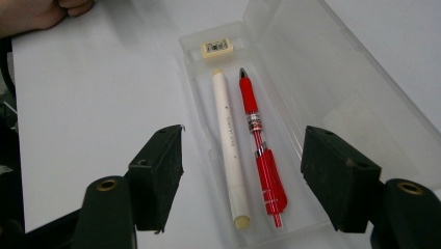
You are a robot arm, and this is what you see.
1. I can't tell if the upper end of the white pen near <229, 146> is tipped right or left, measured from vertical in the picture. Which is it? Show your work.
Ends: upper <217, 69>; lower <243, 228>
Result: Left.
